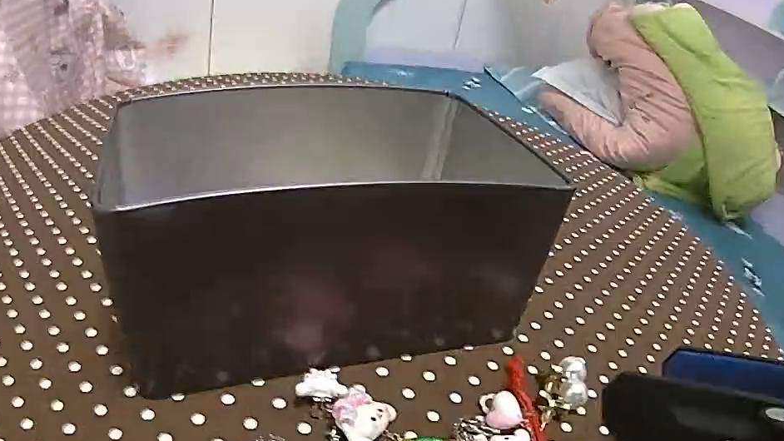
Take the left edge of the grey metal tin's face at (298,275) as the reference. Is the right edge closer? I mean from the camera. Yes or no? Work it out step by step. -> Normal (right, down, forward): (0.37, 0.51, -0.77)
Result: no
